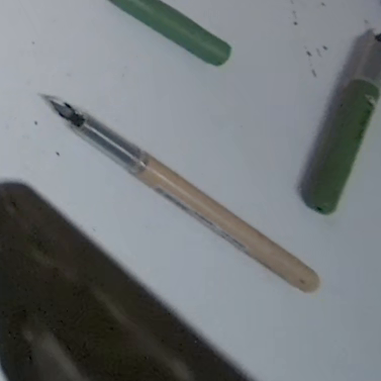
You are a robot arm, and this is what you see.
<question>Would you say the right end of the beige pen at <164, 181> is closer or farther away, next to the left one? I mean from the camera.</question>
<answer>Farther away</answer>
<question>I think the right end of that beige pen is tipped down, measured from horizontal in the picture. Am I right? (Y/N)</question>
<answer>Y</answer>
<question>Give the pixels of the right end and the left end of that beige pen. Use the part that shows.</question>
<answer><318, 288> and <44, 96></answer>
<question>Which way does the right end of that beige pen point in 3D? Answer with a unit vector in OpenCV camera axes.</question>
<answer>(0.74, 0.49, 0.46)</answer>
